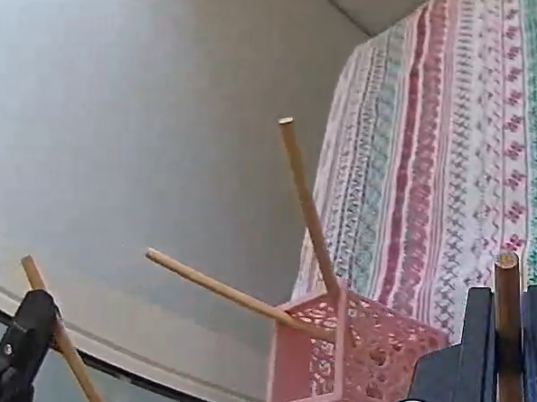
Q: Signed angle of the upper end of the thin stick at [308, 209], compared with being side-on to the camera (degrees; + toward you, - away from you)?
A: 26
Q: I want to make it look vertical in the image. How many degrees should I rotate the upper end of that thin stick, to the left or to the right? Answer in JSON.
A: {"turn": "right", "degrees": 16}
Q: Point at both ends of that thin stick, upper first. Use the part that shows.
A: [284, 118] and [336, 299]
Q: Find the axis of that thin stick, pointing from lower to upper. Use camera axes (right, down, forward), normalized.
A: x=-0.27, y=-0.87, z=-0.40
